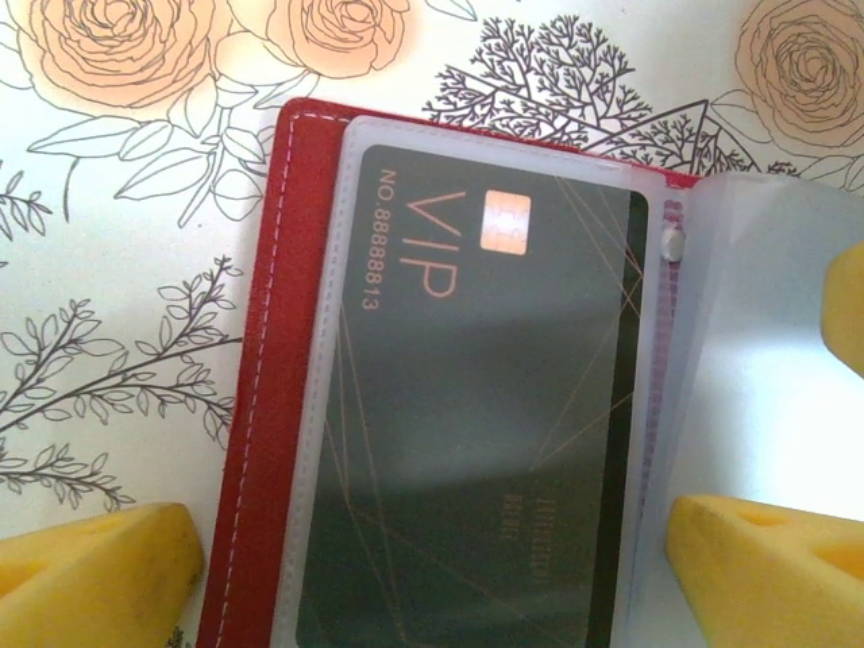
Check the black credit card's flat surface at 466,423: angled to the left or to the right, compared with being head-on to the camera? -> Right.
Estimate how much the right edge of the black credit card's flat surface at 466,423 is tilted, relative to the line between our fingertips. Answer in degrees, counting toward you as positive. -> -8
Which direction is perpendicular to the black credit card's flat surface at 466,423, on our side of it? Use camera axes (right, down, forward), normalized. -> x=0.12, y=-0.05, z=-0.99
